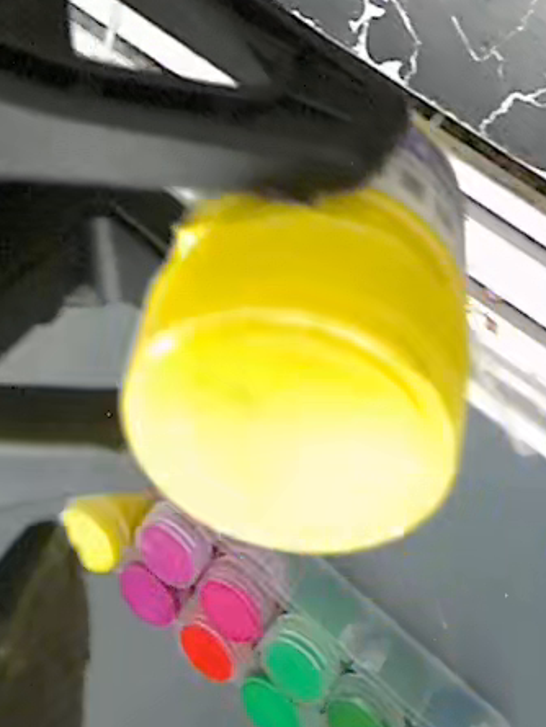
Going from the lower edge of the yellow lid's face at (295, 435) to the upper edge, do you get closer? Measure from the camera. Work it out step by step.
Normal (right, down, forward): x=-0.29, y=0.62, z=-0.73
Result: yes
